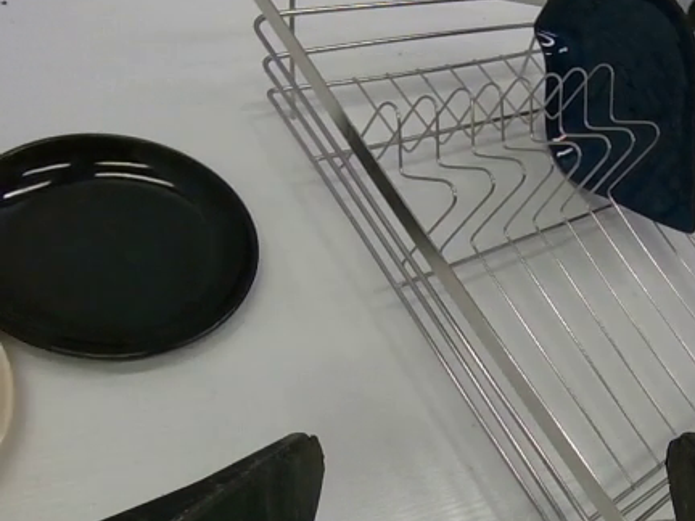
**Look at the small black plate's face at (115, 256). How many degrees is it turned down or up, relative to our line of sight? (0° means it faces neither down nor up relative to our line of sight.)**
Up by 33°

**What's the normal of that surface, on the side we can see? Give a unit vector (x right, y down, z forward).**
x=0.19, y=-0.54, z=-0.82

